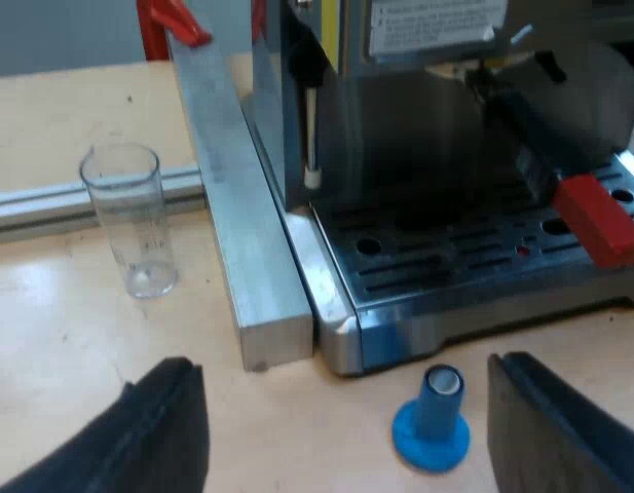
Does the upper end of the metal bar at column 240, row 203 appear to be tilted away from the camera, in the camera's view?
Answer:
yes
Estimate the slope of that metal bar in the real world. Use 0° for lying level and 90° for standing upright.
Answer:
0°
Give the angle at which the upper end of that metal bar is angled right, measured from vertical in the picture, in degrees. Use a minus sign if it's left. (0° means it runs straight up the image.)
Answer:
-16
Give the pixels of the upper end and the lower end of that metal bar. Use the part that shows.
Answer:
column 189, row 29 and column 287, row 363
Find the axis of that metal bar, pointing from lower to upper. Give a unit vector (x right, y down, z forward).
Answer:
x=-0.26, y=-0.69, z=0.68
